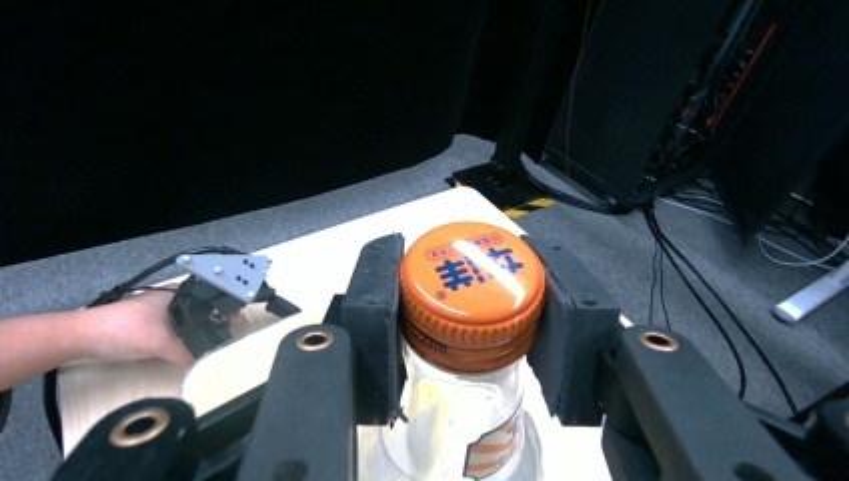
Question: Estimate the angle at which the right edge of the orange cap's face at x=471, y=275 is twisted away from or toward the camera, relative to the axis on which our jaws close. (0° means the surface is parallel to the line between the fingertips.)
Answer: 0 degrees

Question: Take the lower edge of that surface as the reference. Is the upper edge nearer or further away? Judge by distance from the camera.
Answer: further away

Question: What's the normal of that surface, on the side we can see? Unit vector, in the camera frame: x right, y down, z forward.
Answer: [0.01, -0.78, -0.62]

